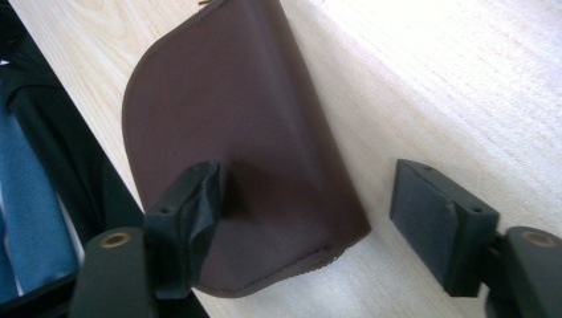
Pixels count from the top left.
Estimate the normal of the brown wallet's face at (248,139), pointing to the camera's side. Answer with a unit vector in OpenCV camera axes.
[-0.45, 0.08, -0.89]

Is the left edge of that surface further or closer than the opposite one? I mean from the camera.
further

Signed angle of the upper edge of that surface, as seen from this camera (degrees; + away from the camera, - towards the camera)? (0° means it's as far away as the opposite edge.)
-1

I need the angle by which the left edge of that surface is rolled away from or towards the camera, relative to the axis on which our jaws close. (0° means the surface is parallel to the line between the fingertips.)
27° away from the camera

